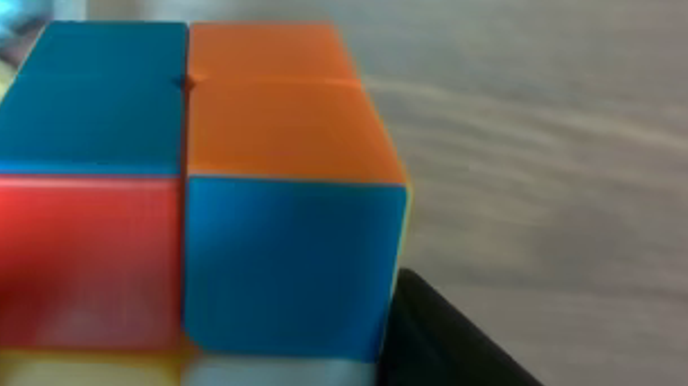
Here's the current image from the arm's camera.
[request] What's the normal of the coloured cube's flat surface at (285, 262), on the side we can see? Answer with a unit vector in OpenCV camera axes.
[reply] [0.14, 0.49, -0.86]
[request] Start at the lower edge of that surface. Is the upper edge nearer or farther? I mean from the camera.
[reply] nearer
